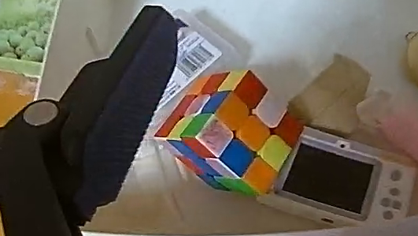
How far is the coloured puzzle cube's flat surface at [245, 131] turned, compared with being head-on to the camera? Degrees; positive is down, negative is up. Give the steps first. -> Normal (right, down, forward): [0.51, -0.01, -0.86]
Result: 0
